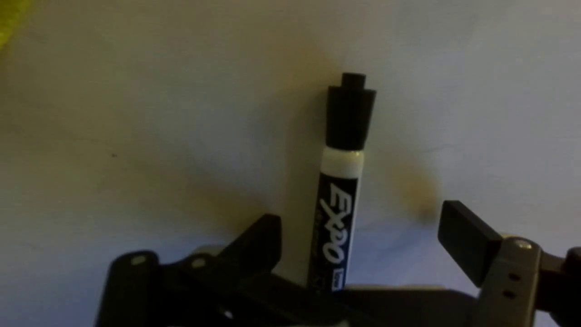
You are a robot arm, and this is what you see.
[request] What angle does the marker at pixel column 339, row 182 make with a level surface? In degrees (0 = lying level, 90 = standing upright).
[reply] 2 degrees
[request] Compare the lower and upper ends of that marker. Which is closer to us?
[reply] upper
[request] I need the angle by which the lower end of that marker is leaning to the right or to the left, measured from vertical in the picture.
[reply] left by 8 degrees
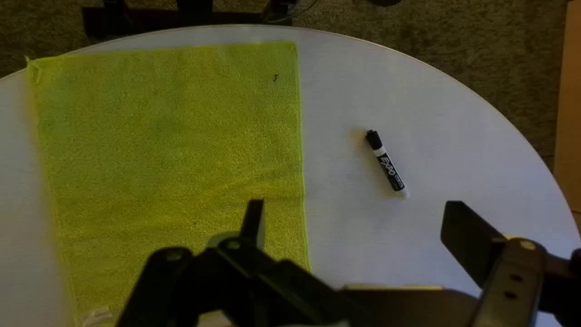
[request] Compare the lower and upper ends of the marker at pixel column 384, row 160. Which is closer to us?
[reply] upper
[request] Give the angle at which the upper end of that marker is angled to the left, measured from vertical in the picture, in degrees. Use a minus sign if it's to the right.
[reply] 28
